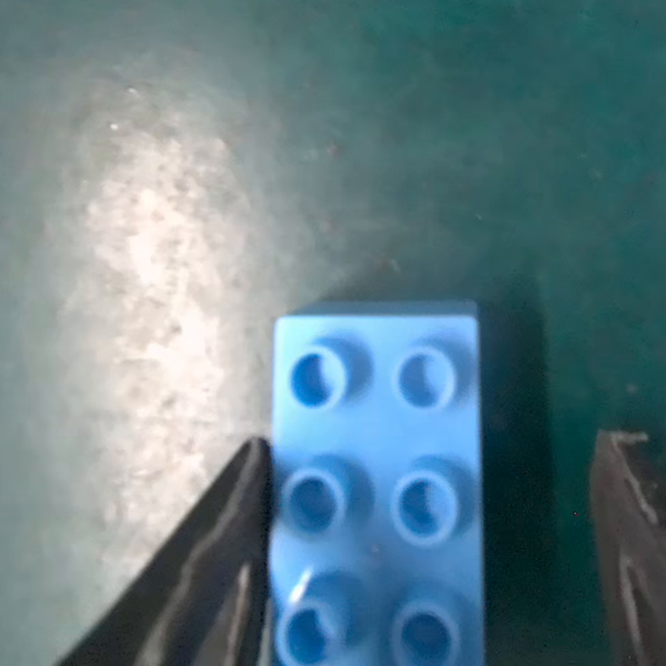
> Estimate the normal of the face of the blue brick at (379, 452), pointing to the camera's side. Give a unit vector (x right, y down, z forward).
x=-0.21, y=0.12, z=-0.97
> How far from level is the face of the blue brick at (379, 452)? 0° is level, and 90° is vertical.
1 degree
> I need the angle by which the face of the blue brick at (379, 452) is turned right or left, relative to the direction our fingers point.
left by 5 degrees
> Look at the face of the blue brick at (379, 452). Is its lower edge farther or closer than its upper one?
farther
